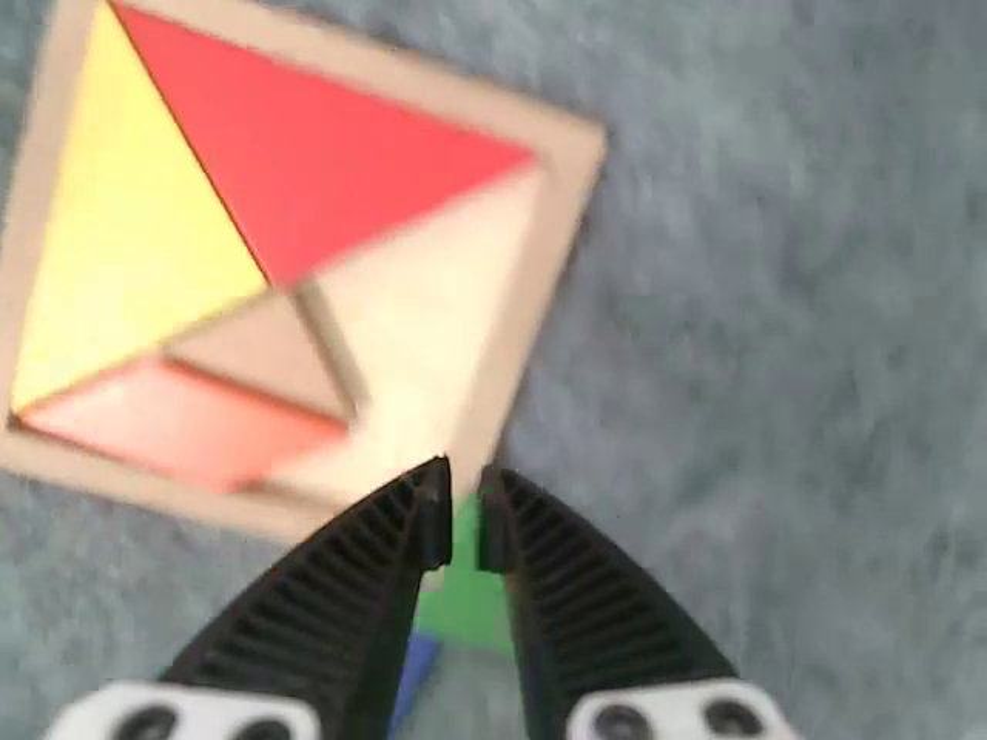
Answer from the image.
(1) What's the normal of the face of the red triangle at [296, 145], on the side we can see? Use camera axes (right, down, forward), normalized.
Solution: (0.08, 0.24, -0.97)
